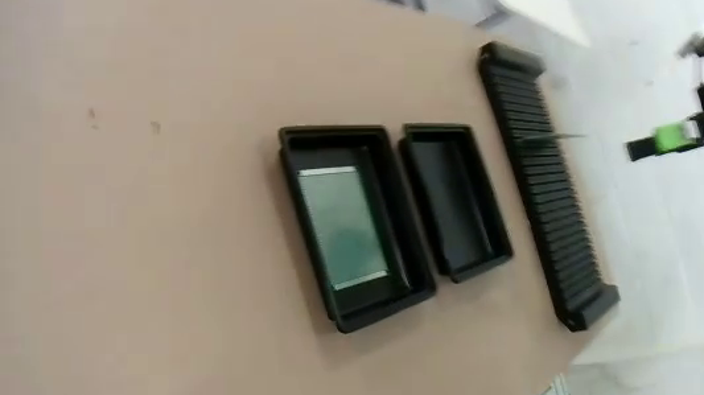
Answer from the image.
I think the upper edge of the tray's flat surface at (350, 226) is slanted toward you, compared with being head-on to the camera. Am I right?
No
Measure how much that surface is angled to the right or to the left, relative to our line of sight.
38 degrees to the right
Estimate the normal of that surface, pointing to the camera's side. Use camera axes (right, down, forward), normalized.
x=0.60, y=-0.31, z=-0.74
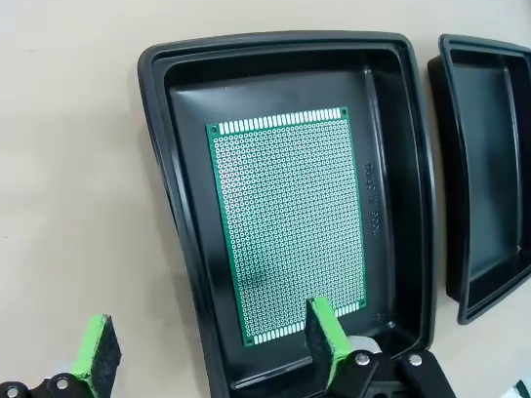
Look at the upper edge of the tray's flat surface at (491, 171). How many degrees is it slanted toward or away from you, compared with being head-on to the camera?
4 degrees toward me
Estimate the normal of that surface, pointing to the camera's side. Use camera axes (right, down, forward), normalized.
x=0.33, y=0.10, z=-0.94
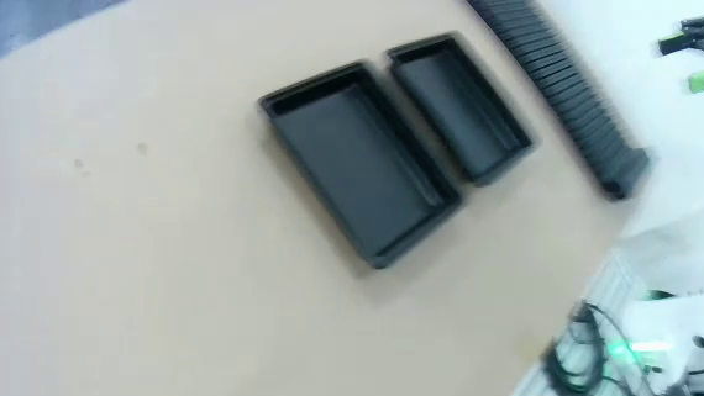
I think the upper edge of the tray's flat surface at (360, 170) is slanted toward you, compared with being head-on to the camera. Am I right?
No
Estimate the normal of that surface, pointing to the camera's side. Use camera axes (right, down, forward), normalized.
x=0.41, y=-0.40, z=-0.82
